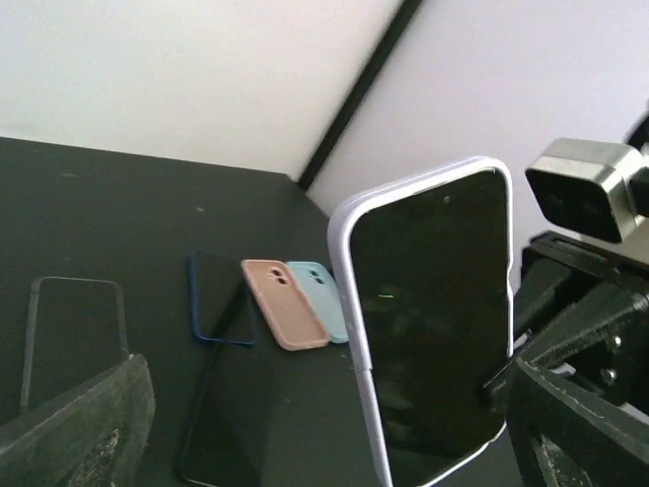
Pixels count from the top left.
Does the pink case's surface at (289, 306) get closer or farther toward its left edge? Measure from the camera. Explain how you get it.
Normal (right, down, forward): (0.50, -0.75, -0.44)
Result: Closer

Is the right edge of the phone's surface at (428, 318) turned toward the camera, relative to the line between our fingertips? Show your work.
Normal (right, down, forward): (0.41, 0.25, -0.88)
Line between the fingertips: (1.00, 0.00, -0.02)
Result: No

